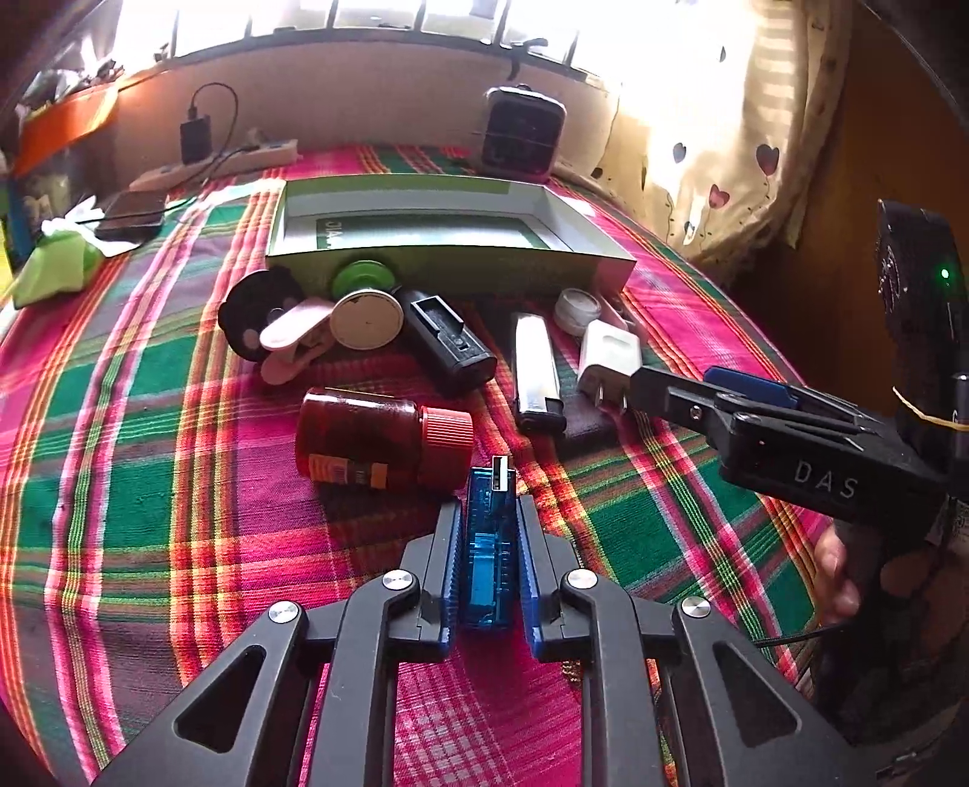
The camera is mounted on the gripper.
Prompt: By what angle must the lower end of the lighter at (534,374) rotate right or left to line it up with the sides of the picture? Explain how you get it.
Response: Ends: lower (542,437); upper (525,311)
Result: Turn it 8 degrees left.

